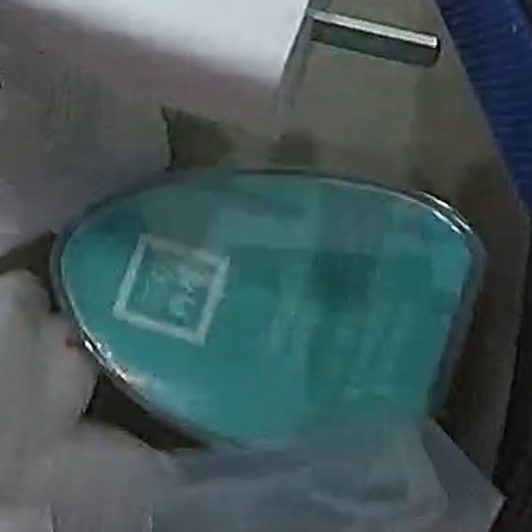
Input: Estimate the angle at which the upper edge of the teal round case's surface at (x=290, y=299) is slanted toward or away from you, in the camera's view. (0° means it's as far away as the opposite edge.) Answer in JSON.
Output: {"direction": "toward", "degrees": 3}
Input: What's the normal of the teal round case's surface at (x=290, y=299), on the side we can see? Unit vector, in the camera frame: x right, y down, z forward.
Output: x=-0.01, y=0.02, z=-1.00
